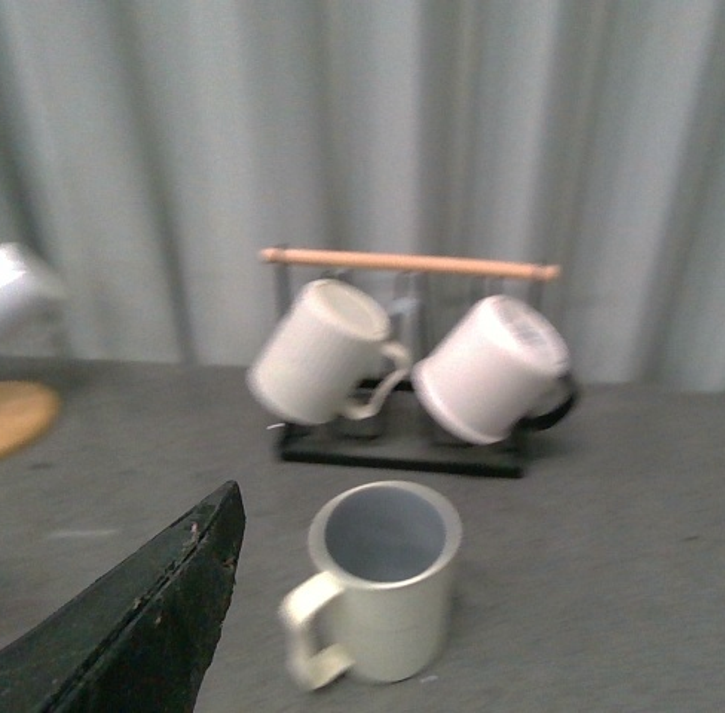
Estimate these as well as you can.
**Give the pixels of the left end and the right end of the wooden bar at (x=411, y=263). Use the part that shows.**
(x=260, y=254) and (x=559, y=273)

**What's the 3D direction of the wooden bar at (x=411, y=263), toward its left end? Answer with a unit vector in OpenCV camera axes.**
(-0.98, -0.07, 0.18)

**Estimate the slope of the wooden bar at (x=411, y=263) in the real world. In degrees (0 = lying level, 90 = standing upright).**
1°

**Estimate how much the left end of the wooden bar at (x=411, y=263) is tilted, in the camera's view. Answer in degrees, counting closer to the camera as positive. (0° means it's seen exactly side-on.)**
-6

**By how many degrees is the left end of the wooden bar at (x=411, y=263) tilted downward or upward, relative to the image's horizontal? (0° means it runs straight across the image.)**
up by 4°

